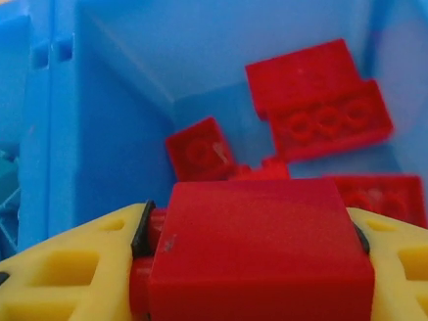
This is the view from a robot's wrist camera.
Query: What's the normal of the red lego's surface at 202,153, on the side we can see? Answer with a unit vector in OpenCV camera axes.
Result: (-0.26, -0.16, -0.95)
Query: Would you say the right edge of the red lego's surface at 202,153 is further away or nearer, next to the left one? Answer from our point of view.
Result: Nearer
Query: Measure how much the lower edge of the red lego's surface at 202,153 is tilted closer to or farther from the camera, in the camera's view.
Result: Closer by 11°
